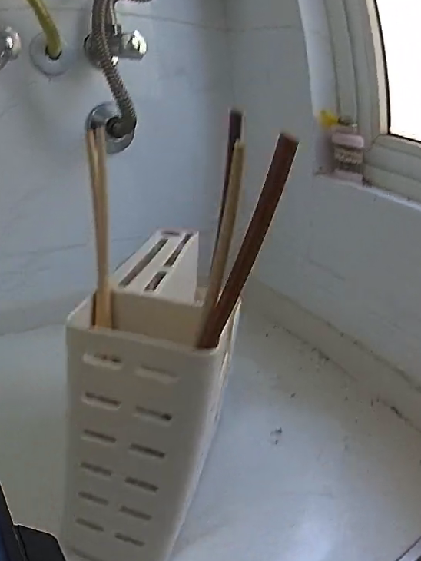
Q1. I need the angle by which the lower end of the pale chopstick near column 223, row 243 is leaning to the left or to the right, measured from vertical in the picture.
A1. 12 degrees left.

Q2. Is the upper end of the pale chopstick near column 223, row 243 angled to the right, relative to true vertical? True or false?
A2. True.

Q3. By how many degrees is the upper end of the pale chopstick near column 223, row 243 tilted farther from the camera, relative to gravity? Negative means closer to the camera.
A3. -11

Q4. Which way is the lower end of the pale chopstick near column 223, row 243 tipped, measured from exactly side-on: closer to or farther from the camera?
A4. Farther.

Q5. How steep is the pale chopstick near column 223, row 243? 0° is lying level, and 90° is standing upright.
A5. 76 degrees.

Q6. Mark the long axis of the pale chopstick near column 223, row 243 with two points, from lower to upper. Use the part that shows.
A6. column 198, row 344 and column 239, row 140

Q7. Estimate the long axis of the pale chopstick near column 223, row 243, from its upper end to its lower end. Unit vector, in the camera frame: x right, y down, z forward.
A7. x=-0.23, y=0.84, z=0.50

